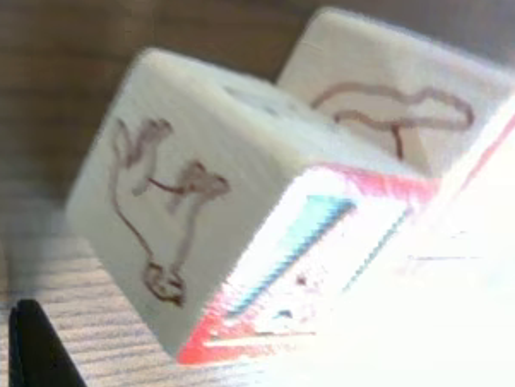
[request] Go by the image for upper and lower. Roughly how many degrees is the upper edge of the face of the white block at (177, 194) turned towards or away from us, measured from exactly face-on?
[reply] 7 degrees away
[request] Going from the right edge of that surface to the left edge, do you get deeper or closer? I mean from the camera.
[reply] deeper
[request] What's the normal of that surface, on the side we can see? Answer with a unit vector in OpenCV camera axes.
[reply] x=-0.56, y=-0.08, z=-0.82
